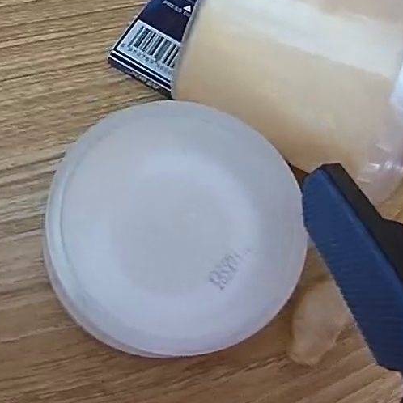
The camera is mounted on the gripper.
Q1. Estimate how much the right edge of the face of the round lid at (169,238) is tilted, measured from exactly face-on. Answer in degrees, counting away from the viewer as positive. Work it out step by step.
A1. Normal (right, down, forward): [0.22, -0.19, -0.96]
Result: 9

